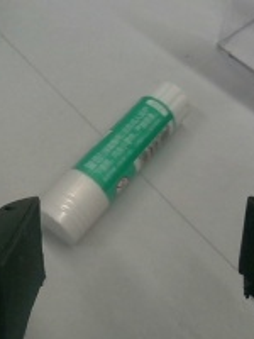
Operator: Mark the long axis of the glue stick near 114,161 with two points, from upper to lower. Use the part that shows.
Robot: 181,89 and 50,230
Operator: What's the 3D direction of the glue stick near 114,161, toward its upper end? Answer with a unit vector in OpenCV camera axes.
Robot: [0.62, -0.68, 0.40]
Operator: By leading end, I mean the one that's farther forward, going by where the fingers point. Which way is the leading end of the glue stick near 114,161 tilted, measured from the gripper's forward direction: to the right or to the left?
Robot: Right.
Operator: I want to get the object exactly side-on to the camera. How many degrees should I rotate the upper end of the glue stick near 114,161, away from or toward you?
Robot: Turn it toward me by 25 degrees.
